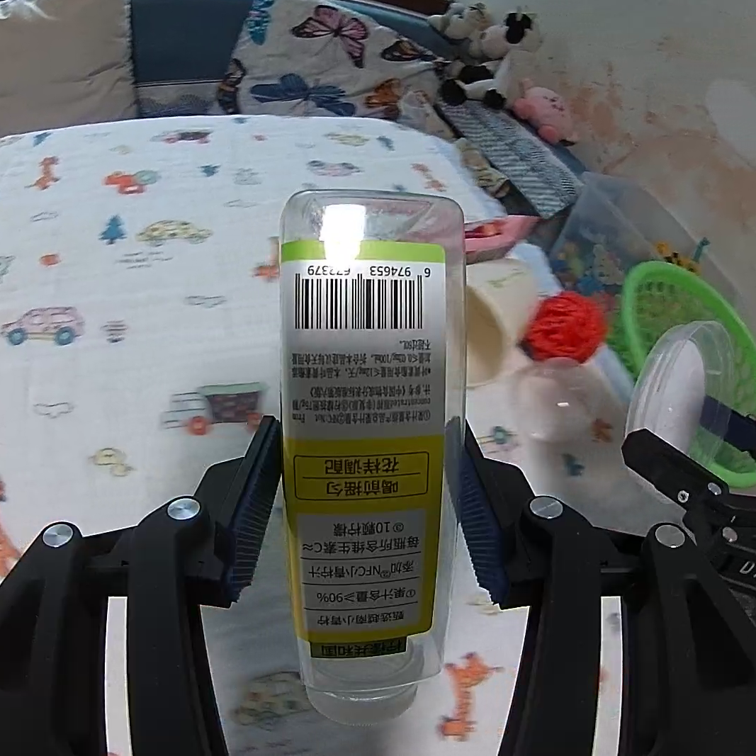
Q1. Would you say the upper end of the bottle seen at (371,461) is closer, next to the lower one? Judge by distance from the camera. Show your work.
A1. Ends: upper (375,190); lower (363,724)
Axis, lower to upper (right, down, forward): (0.02, -0.99, -0.11)
Result: yes

